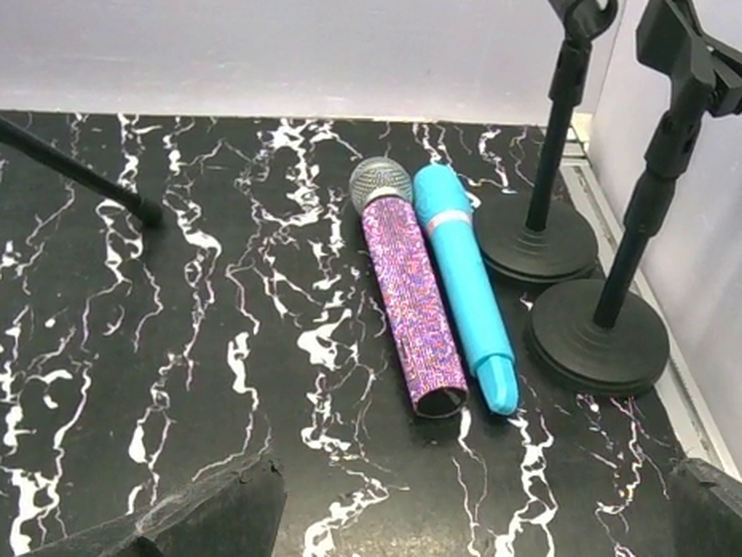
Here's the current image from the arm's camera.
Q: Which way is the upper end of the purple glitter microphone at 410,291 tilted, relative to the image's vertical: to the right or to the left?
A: Left
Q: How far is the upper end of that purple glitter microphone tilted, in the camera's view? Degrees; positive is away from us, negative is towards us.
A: 45
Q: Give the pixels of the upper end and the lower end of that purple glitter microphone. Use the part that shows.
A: 371,158 and 446,416
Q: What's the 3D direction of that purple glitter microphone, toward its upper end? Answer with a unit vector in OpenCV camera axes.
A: x=-0.16, y=-0.69, z=0.70
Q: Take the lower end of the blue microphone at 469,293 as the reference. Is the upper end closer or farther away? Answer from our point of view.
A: Farther away
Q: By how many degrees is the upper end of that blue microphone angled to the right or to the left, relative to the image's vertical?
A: Left by 19 deg
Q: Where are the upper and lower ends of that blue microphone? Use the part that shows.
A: 425,166 and 510,413
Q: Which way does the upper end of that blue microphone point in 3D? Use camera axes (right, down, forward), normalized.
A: x=-0.17, y=-0.72, z=0.68
